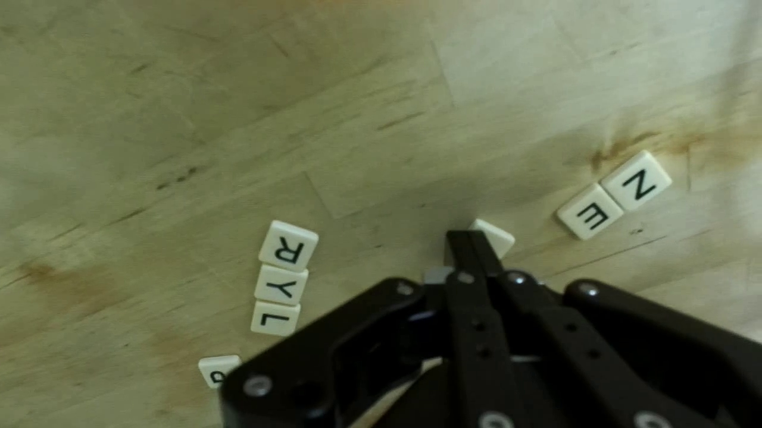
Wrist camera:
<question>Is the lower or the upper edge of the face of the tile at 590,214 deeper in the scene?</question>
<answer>the lower edge</answer>
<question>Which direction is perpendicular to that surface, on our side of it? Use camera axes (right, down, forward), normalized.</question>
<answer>x=-0.06, y=0.58, z=-0.81</answer>
